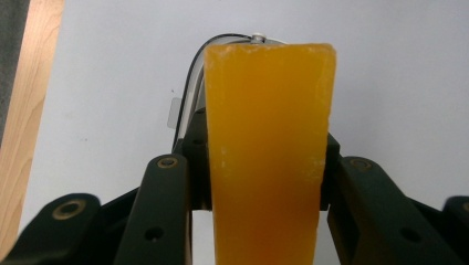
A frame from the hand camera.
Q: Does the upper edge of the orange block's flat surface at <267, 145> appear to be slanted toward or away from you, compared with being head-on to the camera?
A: toward
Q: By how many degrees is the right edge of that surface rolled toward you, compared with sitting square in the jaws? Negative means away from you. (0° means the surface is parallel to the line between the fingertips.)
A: 0
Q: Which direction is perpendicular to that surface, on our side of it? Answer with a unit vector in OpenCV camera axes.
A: (0.01, 0.22, -0.97)
